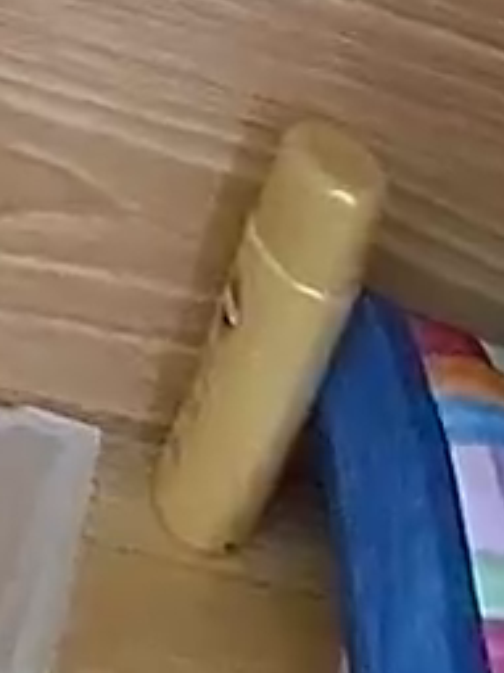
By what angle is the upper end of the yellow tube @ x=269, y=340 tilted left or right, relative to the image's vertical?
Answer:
20° right
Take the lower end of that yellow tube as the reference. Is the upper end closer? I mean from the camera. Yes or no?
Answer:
Yes
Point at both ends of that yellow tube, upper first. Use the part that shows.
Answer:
x=342, y=128 and x=189, y=550
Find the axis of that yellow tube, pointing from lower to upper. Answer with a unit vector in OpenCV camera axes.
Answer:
x=0.32, y=-0.85, z=-0.42
